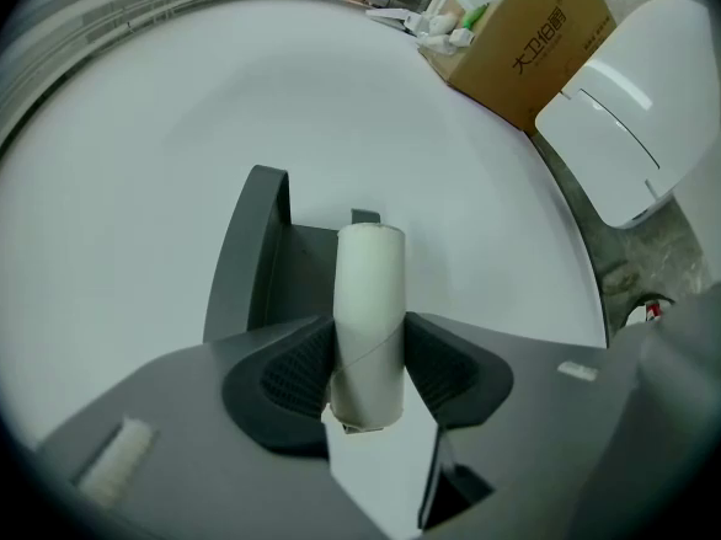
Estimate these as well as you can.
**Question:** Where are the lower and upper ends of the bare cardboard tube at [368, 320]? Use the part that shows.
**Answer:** [368, 431] and [369, 223]

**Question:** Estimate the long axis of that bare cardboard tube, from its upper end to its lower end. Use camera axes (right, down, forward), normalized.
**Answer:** [-0.01, 1.00, -0.05]

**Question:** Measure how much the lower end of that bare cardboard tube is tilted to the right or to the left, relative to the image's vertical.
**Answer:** 0°

